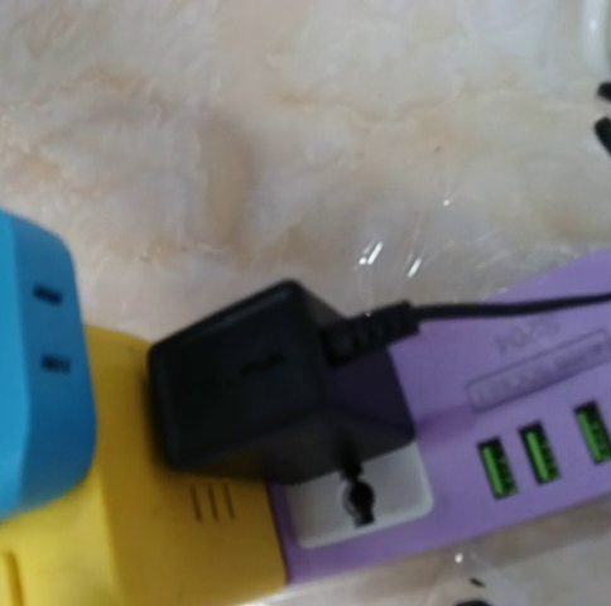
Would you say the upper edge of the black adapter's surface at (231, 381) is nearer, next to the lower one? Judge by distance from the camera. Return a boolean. false
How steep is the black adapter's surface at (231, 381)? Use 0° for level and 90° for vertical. 3 deg
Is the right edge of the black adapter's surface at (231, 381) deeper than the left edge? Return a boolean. false
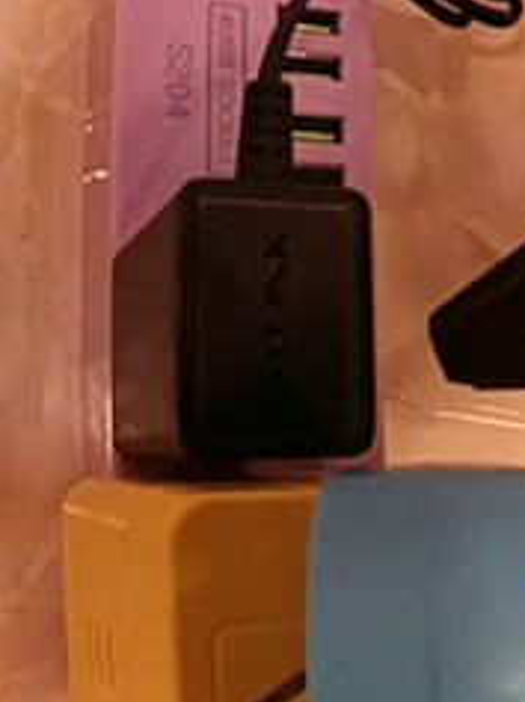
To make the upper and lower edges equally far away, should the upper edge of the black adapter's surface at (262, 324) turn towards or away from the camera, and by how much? turn it 7 deg towards the camera
